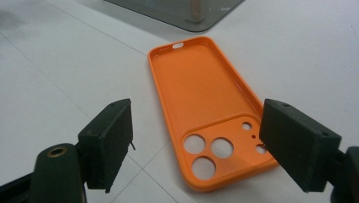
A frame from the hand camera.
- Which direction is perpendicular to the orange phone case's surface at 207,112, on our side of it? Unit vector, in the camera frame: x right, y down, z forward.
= x=-0.11, y=-0.60, z=-0.79
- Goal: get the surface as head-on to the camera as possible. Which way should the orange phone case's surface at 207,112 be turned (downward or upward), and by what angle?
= Turn it 34° downward.
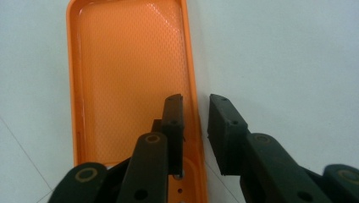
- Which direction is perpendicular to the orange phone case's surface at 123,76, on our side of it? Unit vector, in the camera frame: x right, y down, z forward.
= x=-0.08, y=-0.03, z=-1.00
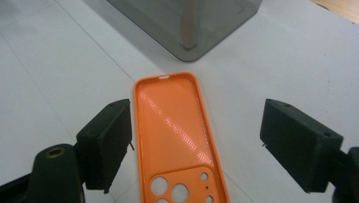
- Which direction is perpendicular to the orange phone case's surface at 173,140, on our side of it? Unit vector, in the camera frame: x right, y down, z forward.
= x=-0.02, y=-0.44, z=-0.90
